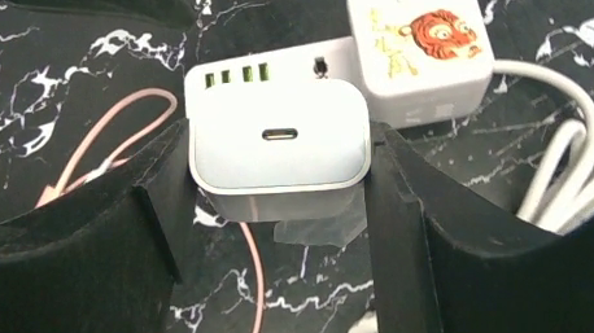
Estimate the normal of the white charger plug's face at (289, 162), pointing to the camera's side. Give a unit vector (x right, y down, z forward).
(0.02, -0.21, -0.98)

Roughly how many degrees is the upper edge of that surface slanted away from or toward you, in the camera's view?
13° away from me.

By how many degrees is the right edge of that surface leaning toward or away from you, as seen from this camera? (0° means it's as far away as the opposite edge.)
1° away from me.

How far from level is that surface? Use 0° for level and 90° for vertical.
12°.

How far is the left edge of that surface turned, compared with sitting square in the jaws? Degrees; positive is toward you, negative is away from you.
2

